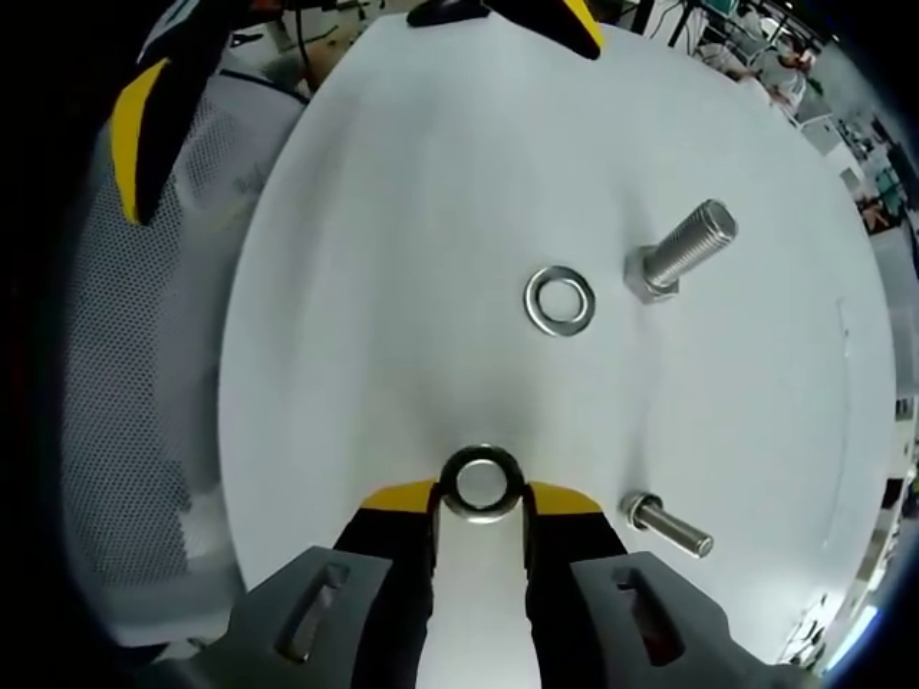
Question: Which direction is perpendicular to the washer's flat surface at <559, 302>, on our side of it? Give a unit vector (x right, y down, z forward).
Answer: [-0.06, -0.19, -0.98]

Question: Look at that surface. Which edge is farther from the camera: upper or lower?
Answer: Upper

